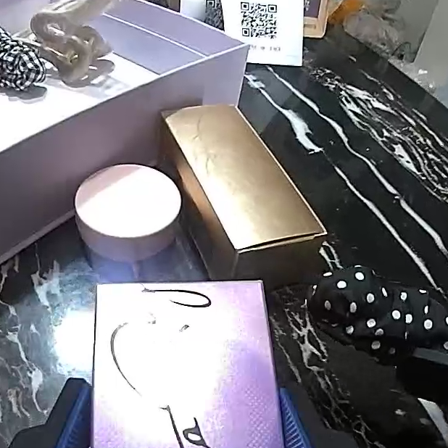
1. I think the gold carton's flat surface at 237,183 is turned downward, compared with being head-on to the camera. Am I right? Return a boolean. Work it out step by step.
Normal (right, down, forward): x=0.18, y=-0.67, z=-0.72
Result: false
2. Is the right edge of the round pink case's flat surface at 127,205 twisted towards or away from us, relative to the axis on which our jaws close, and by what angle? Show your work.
Normal (right, down, forward): x=0.17, y=-0.66, z=-0.73
Line between the fingertips: x=0.99, y=0.01, z=0.11
Result: away by 5 degrees
